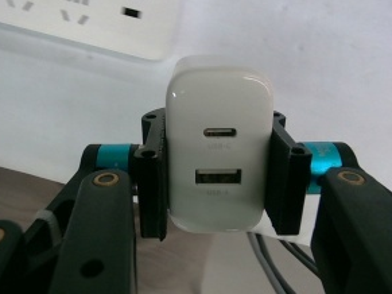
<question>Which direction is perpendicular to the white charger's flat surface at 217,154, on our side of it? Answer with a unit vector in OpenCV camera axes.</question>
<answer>x=0.03, y=0.31, z=-0.95</answer>
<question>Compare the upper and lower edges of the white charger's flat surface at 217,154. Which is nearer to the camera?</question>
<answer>The upper edge</answer>
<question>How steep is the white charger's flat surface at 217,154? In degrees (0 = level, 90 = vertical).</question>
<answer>3 deg</answer>
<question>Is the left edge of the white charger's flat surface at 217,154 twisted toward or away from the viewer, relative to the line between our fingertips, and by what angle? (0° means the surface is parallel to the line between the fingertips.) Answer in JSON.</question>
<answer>{"direction": "away", "degrees": 1}</answer>
